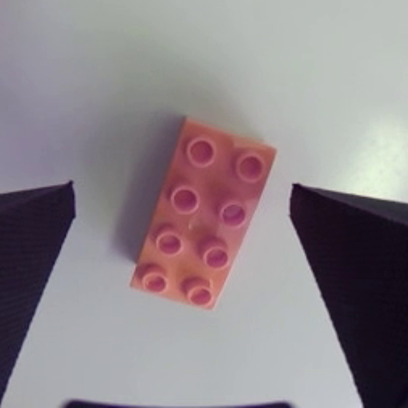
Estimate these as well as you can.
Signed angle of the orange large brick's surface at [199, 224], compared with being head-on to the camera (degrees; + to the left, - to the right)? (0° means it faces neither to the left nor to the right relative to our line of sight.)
1
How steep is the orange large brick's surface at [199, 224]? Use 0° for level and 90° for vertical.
2°.
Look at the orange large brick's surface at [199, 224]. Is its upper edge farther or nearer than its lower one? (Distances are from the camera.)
Nearer.
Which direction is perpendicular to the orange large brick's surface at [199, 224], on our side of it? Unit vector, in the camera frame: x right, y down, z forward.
(0.00, 0.30, -0.95)
